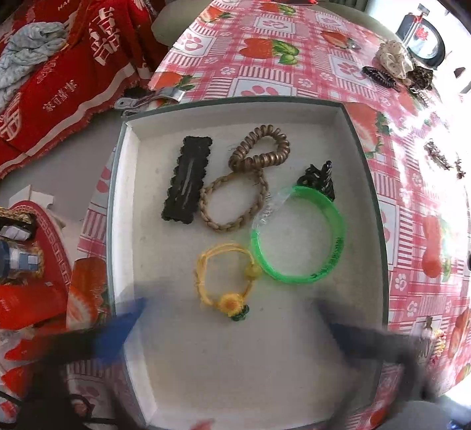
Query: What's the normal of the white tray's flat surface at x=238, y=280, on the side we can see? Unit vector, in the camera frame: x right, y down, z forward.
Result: [-0.03, -0.22, -0.97]
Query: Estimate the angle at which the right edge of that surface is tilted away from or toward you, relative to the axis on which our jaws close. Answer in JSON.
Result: {"direction": "toward", "degrees": 4}
